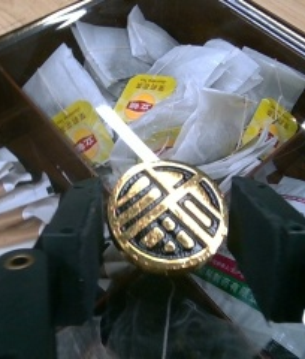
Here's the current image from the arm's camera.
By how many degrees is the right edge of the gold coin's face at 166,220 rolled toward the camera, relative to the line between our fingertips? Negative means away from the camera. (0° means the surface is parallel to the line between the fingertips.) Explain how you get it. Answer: Normal (right, down, forward): (0.04, -0.51, -0.86)
Line between the fingertips: (1.00, 0.01, 0.05)
Result: 0
